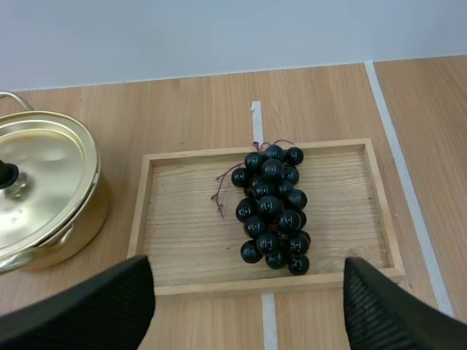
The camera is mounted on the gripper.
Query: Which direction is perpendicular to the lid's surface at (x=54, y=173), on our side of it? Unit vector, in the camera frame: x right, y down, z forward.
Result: [-0.10, -0.58, -0.81]
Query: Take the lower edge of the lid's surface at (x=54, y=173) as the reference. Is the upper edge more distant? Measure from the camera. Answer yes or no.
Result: Yes
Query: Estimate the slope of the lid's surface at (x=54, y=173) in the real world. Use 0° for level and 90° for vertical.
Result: 5 deg
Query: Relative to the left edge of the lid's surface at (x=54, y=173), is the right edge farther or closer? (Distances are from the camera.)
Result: Closer
